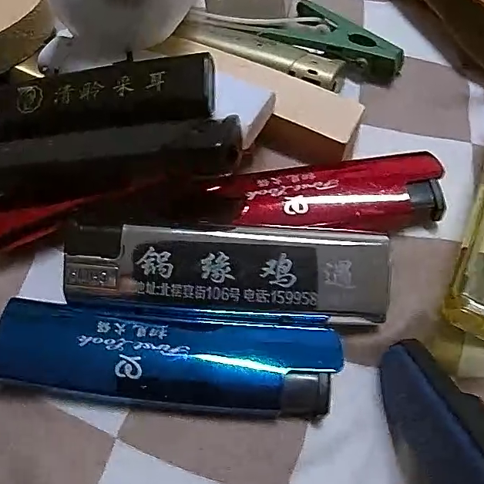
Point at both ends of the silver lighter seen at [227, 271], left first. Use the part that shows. [63, 255] and [390, 282]
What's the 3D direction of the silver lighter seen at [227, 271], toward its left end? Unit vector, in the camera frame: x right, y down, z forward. (-1.00, -0.08, 0.00)
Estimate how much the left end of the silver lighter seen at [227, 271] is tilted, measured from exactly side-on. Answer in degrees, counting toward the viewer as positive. -2
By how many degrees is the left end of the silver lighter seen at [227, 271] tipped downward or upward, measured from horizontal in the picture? 5 degrees up
